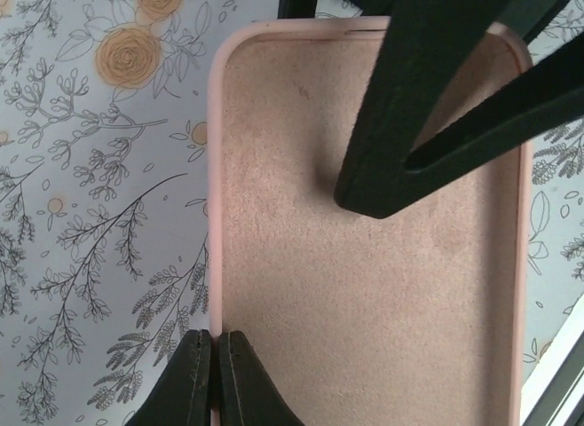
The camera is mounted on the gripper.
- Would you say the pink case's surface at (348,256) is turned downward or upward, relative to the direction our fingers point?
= up
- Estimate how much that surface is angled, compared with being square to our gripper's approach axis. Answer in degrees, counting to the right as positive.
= 4
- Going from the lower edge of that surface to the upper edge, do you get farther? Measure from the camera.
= no
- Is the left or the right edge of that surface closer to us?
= left
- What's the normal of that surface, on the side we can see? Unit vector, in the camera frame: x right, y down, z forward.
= [0.25, 0.10, -0.96]
